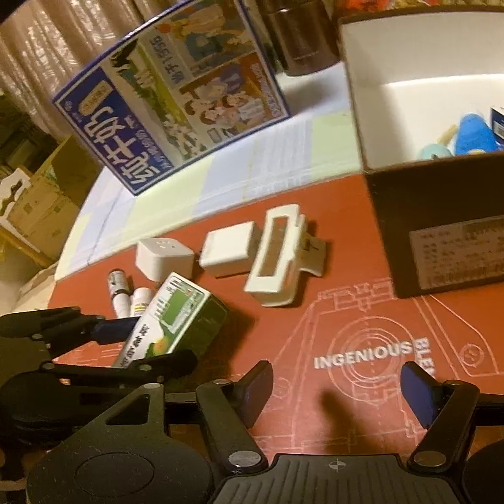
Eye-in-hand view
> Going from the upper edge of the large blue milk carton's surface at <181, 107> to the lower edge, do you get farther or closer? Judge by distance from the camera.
Farther.
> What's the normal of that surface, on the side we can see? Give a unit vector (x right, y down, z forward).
[0.09, 0.76, -0.65]
